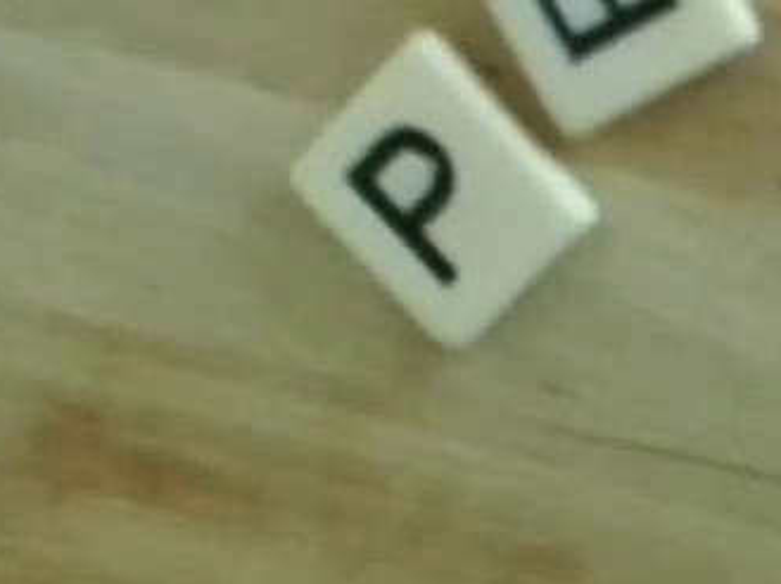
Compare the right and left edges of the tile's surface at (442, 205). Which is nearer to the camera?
right

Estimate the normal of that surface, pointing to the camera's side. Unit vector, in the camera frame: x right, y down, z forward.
(-0.48, 0.15, -0.86)

